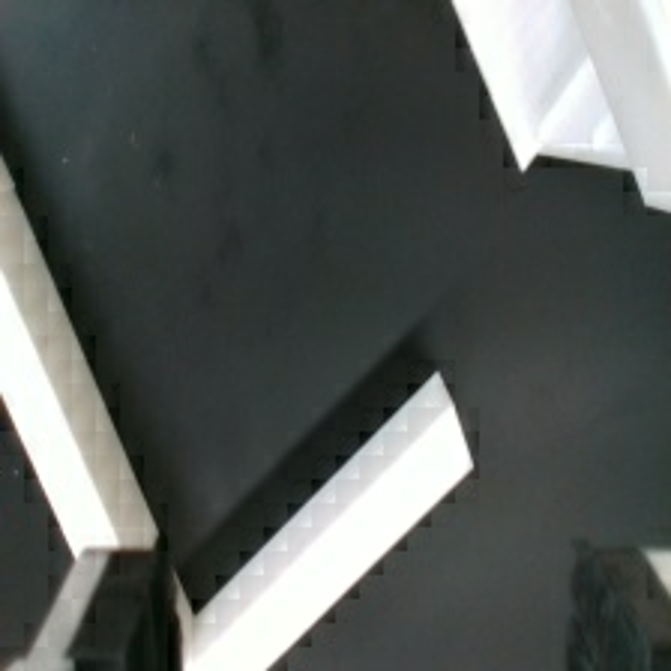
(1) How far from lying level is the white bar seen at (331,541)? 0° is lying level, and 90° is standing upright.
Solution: 1°
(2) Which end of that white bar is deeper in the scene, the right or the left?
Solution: the left end
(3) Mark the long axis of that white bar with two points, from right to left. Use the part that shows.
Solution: (460,426) and (192,667)
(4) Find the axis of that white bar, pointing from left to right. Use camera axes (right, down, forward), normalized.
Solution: x=0.88, y=-0.47, z=-0.11
